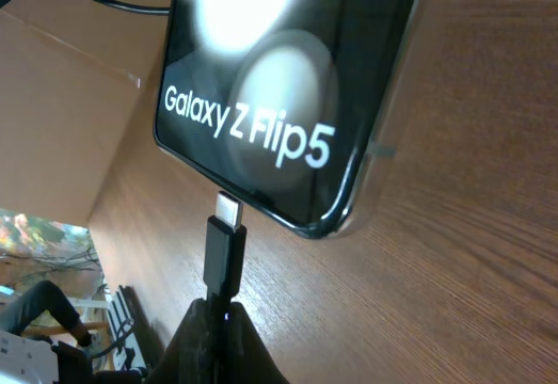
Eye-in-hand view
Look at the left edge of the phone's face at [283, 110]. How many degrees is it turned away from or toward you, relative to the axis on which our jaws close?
Away by 52 deg
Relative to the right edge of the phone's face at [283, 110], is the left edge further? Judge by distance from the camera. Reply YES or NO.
YES
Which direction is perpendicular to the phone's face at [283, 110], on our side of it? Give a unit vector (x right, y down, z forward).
x=-0.68, y=-0.02, z=-0.73
